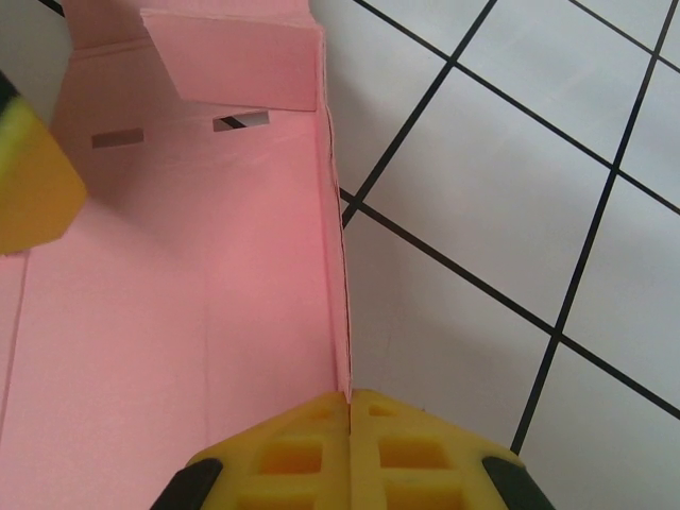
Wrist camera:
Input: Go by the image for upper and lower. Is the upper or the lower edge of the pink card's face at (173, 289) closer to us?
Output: Lower
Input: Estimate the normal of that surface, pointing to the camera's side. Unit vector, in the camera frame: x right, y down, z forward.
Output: (0.07, -0.32, -0.94)
